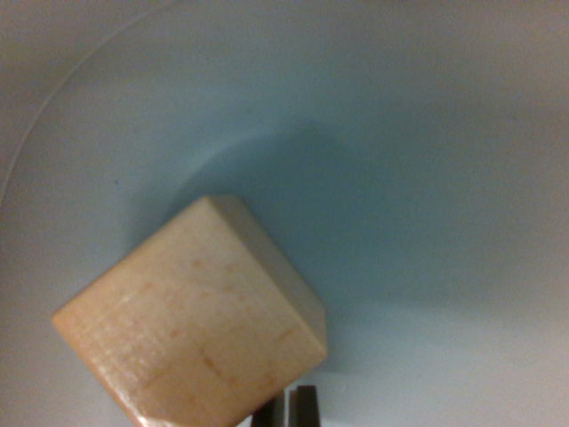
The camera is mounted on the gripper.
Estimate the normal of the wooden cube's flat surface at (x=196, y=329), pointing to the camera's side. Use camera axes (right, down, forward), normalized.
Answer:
(-0.05, 0.07, -1.00)
